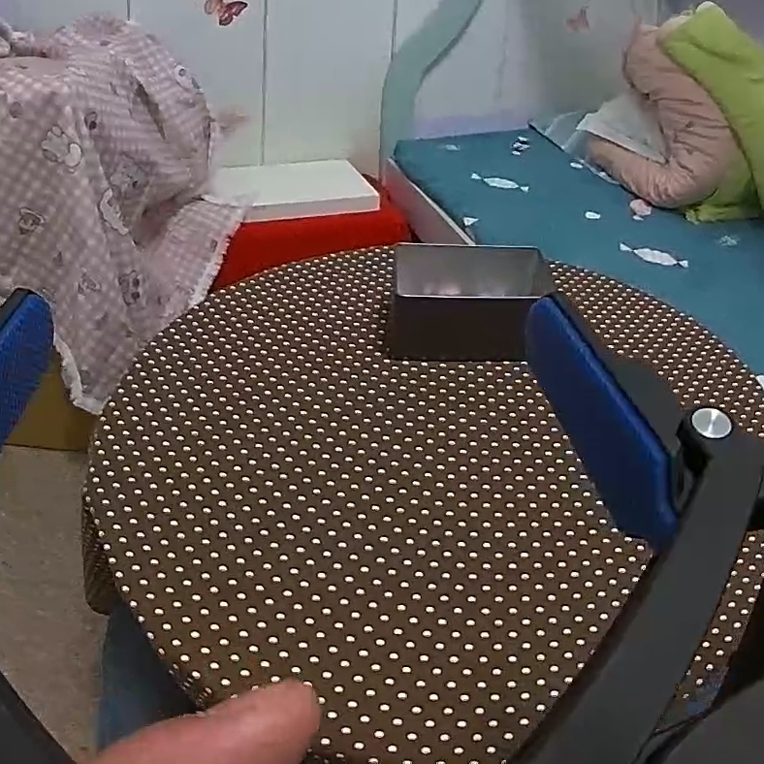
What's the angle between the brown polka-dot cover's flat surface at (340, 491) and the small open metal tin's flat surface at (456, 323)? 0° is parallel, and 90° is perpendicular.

89°.

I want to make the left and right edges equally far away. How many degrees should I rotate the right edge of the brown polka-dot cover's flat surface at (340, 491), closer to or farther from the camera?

Turn it 4° closer to the camera.

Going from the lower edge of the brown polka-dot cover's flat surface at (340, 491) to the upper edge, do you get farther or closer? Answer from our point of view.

Farther.

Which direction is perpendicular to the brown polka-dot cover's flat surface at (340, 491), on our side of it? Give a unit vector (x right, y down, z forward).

x=0.08, y=-0.76, z=-0.65

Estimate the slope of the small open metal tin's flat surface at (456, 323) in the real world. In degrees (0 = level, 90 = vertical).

89°.

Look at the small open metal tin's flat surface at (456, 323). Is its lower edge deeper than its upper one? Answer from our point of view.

Yes.

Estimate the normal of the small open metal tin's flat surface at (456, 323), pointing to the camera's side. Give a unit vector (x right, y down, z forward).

x=-0.01, y=0.66, z=-0.75

